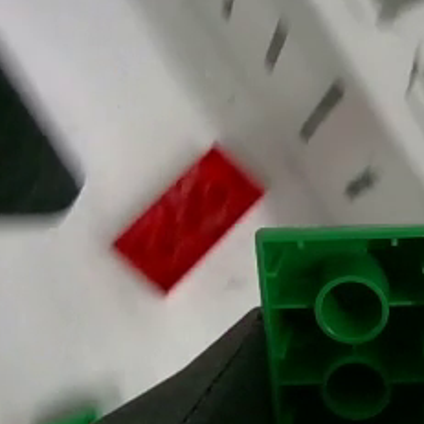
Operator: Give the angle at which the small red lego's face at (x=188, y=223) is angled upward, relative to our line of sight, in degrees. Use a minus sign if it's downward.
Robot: 8
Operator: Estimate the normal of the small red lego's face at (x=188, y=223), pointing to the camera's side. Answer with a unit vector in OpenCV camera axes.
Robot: [0.08, -0.16, -0.98]
